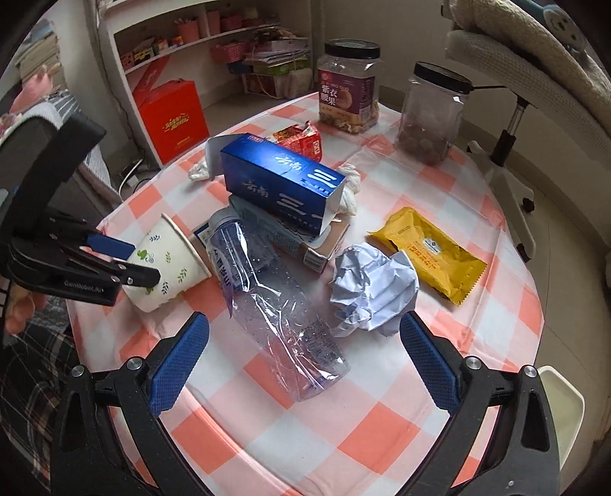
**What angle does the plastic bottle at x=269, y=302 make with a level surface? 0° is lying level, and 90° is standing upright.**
7°

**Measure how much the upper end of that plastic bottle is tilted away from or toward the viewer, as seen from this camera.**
away from the viewer by 18°

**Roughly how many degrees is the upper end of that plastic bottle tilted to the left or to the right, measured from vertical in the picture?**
to the left by 34°

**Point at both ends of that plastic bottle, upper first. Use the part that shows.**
x=214, y=213 and x=330, y=386

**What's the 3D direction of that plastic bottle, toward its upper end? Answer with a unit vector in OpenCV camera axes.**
x=-0.58, y=-0.74, z=0.35

